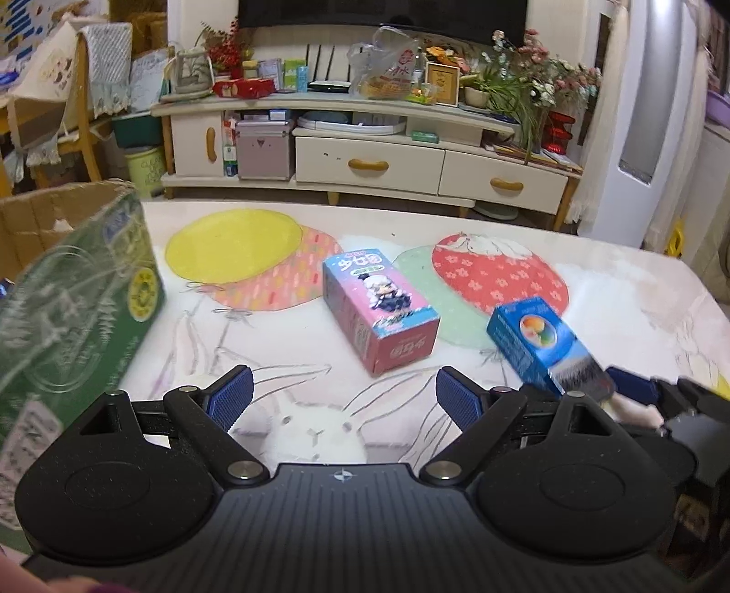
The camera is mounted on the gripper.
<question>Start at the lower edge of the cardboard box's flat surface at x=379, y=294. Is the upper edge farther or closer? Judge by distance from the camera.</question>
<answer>Farther</answer>
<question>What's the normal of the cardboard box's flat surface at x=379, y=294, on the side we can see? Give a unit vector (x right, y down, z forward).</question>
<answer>x=0.03, y=-0.71, z=-0.70</answer>
